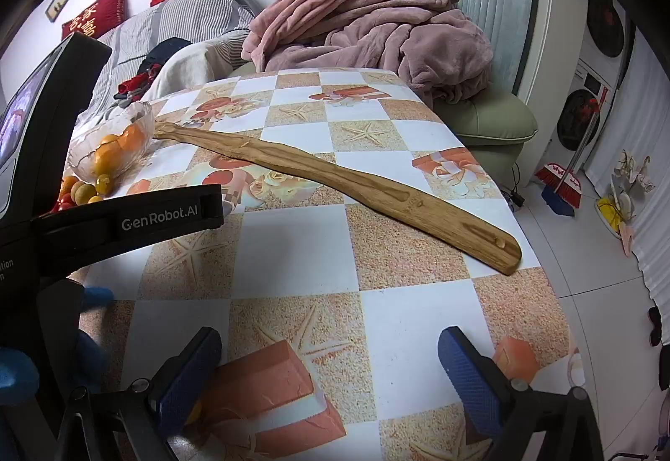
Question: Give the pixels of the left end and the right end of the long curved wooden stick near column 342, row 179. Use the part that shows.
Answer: column 155, row 127 and column 519, row 261

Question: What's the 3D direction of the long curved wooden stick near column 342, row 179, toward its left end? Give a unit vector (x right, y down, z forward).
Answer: (-0.85, -0.39, 0.34)

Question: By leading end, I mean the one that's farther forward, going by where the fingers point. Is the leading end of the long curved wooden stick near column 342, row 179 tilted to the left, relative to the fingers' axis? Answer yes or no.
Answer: yes

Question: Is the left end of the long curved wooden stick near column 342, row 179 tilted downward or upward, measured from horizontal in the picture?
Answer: up

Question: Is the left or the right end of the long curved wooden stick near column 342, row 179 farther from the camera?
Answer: left

